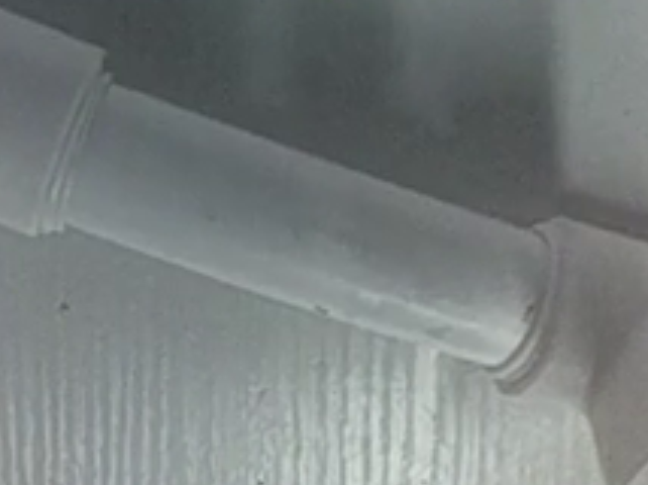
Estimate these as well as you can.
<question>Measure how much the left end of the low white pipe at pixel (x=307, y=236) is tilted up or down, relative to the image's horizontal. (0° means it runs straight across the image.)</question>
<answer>19 deg up</answer>
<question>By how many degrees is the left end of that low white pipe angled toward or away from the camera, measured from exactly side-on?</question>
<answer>8 deg toward</answer>
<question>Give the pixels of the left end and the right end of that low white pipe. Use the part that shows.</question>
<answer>(x=80, y=152) and (x=536, y=313)</answer>
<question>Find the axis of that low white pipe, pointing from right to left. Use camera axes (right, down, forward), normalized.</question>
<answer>[-0.93, -0.33, -0.16]</answer>
